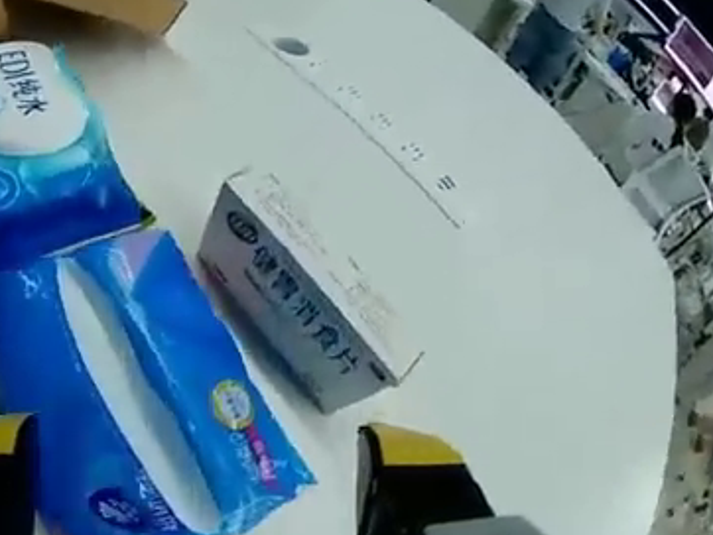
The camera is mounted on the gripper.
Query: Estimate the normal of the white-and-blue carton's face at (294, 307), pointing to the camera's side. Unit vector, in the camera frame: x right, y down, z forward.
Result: [-0.53, 0.43, -0.73]
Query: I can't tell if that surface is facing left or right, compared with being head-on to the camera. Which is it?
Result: Left.
